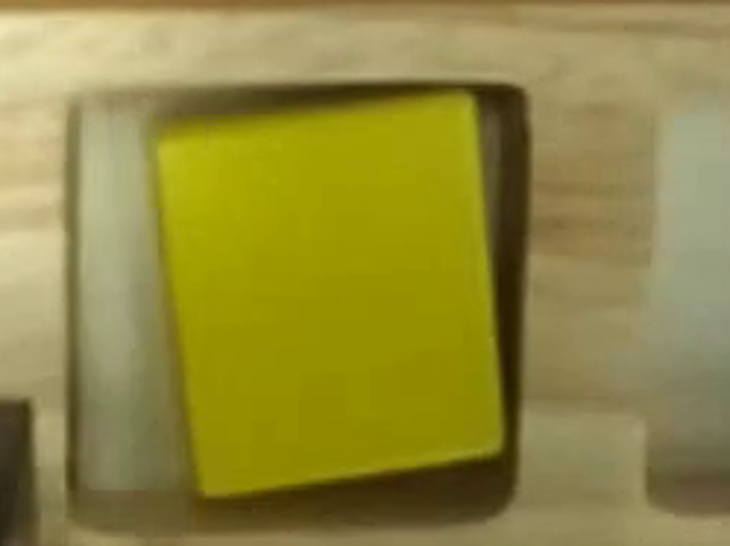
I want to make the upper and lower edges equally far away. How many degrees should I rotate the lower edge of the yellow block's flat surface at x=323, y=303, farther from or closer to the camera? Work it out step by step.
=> Normal (right, down, forward): x=0.10, y=0.24, z=-0.97
Result: turn it 15 degrees closer to the camera
